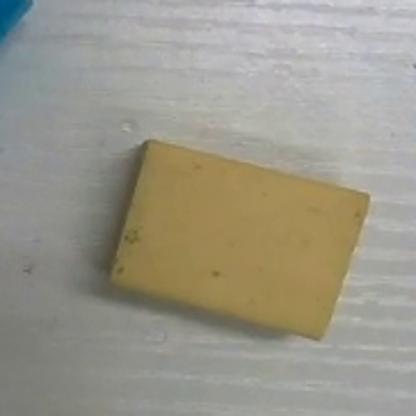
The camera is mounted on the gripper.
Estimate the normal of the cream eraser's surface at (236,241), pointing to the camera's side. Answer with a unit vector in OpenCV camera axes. (0.14, 0.08, -0.99)
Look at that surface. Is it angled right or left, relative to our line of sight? Right.
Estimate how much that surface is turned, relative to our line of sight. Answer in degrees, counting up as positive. -7
